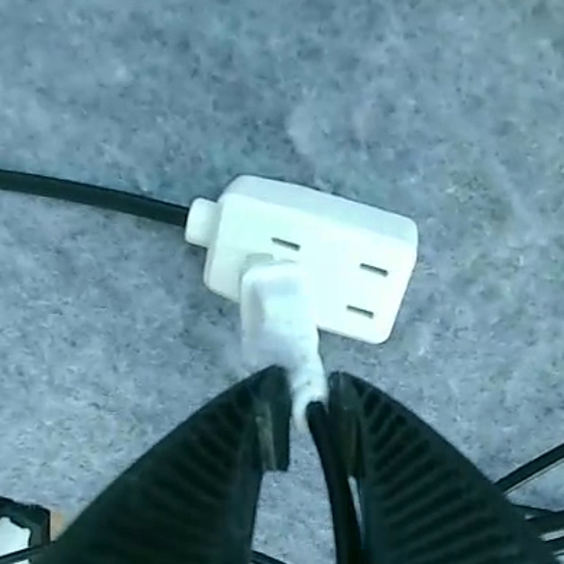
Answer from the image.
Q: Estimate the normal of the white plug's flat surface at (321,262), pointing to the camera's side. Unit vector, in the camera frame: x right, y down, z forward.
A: (-0.22, 0.43, -0.88)
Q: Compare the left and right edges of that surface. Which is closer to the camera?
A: the right edge
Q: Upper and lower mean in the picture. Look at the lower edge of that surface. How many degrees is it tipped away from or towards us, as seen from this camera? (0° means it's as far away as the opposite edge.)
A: 24° away from us
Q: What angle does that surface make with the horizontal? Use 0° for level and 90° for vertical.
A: 7°
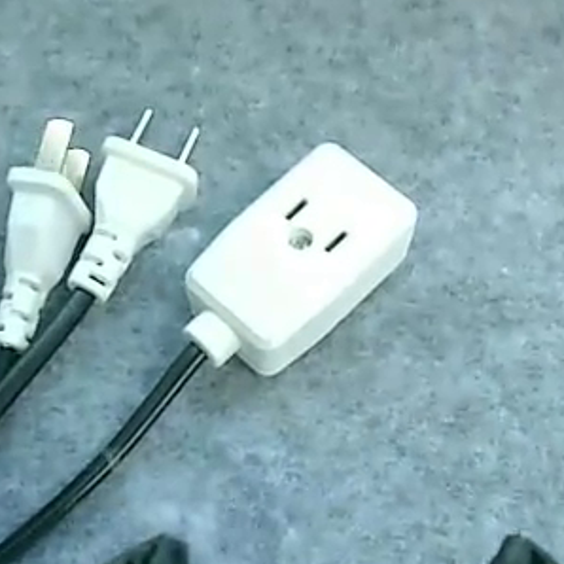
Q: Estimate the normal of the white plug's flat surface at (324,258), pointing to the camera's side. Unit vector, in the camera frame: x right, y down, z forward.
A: (0.05, -0.54, -0.84)
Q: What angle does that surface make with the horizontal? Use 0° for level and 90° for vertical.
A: 3°
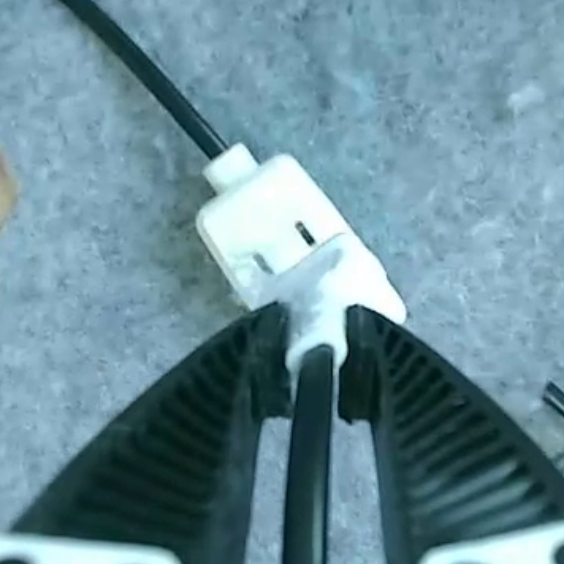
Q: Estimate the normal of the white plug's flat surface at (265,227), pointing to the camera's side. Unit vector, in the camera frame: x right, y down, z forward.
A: (-0.11, 0.06, -0.99)
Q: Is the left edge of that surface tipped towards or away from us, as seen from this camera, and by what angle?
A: 8° away from us
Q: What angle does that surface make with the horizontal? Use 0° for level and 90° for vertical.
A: 8°
